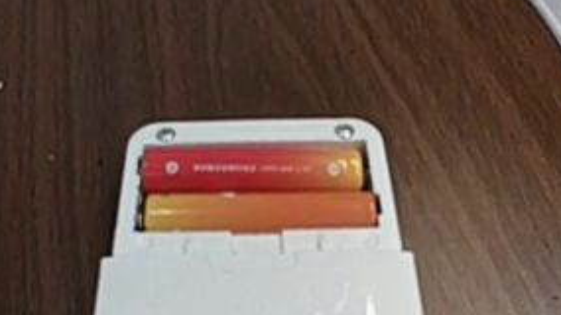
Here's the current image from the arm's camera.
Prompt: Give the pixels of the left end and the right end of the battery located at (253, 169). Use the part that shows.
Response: (142, 171) and (365, 168)

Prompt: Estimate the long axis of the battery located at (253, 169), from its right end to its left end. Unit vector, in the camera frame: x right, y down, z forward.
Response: [-1.00, 0.01, -0.06]

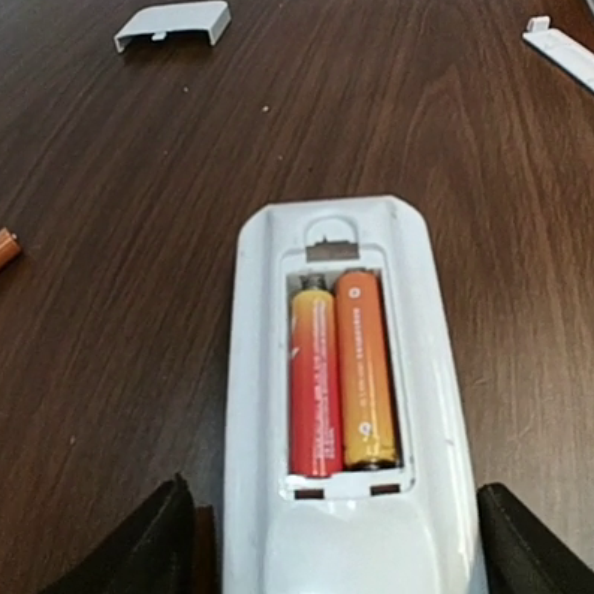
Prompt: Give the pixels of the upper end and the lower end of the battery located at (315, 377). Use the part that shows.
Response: (315, 276) and (316, 478)

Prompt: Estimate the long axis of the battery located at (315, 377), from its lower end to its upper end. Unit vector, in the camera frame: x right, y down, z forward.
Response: [0.02, -0.83, 0.56]

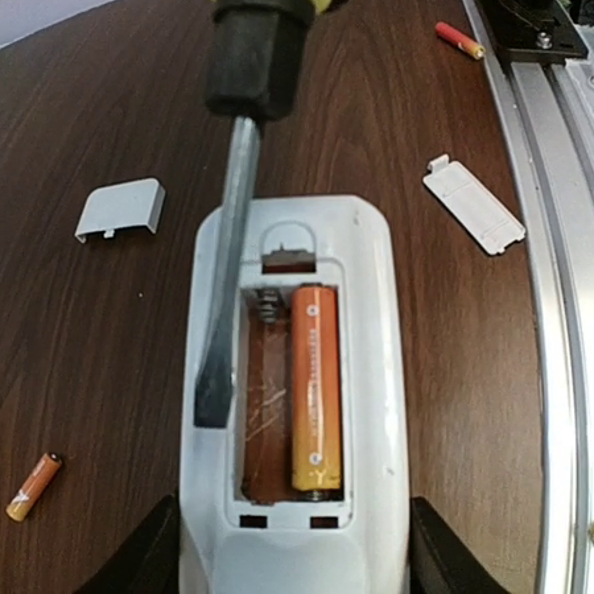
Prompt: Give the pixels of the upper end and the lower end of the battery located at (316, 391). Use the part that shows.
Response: (314, 285) and (318, 498)

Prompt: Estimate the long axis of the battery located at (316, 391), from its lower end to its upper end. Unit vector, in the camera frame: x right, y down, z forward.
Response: [-0.01, -0.92, 0.38]

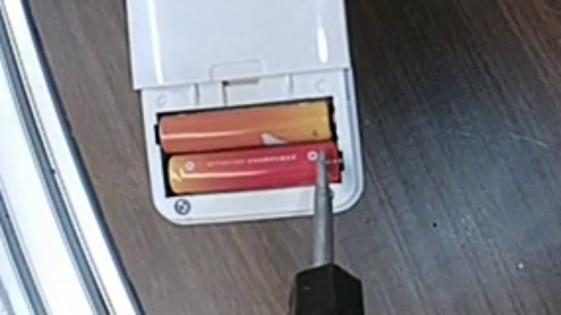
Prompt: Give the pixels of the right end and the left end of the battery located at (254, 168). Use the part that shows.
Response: (340, 158) and (167, 177)

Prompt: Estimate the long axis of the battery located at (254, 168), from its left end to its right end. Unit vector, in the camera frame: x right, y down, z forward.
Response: [0.99, -0.12, -0.11]

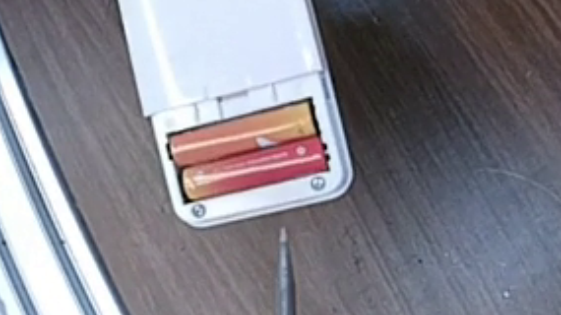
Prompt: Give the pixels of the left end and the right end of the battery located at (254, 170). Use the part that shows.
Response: (182, 187) and (325, 152)

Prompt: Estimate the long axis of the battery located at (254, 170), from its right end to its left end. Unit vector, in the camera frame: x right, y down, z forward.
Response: [-0.95, 0.24, 0.19]

